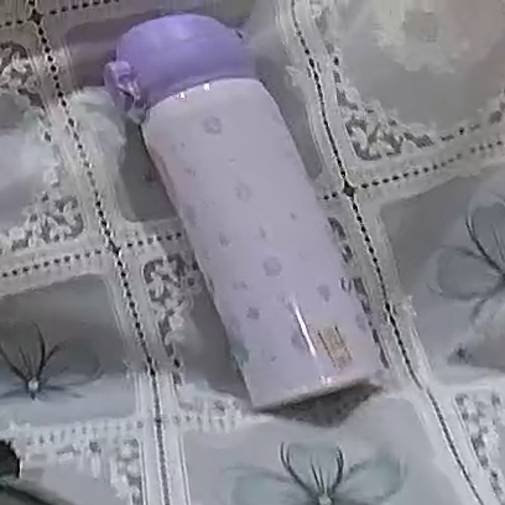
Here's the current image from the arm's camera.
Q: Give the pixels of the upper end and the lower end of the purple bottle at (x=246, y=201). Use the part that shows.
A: (x=156, y=17) and (x=323, y=394)
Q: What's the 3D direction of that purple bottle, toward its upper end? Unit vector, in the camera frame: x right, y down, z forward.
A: x=-0.34, y=-0.93, z=0.13
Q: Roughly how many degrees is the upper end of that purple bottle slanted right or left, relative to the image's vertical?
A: 24 degrees left
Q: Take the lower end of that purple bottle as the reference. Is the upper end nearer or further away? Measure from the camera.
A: further away
